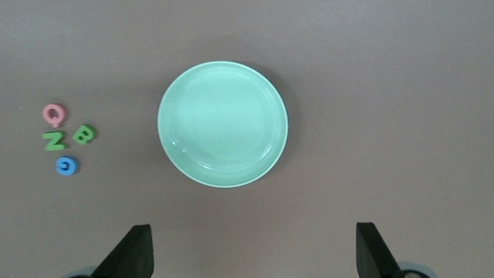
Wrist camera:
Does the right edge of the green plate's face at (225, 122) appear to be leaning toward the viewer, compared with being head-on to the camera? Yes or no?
yes

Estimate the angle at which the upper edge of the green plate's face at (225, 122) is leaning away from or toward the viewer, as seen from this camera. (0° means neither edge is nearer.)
toward by 14 degrees

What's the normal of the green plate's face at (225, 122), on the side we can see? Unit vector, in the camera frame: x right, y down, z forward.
(-0.12, 0.28, -0.95)

